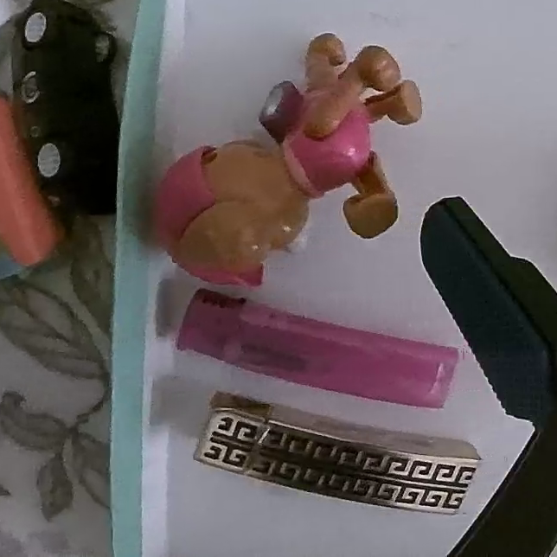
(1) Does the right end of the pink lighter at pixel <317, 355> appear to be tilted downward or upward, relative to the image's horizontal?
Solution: Down.
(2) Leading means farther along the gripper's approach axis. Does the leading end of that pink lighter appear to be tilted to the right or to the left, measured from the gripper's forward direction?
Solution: Left.
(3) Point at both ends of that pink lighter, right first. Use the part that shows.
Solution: <452, 381> and <184, 317>
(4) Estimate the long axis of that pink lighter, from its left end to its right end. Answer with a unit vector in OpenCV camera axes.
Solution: x=0.96, y=0.27, z=-0.09
